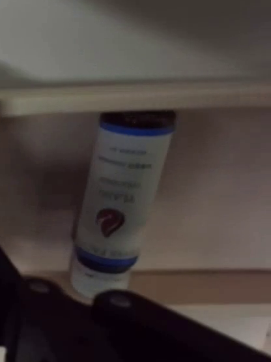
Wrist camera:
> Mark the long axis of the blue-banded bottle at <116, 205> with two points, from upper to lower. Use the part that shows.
<143, 107> and <91, 299>
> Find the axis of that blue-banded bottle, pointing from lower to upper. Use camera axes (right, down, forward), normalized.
x=0.21, y=-0.91, z=-0.35
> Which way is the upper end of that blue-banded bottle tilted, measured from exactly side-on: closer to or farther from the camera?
Closer.
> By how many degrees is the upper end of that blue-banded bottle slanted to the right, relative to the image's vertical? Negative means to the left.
15
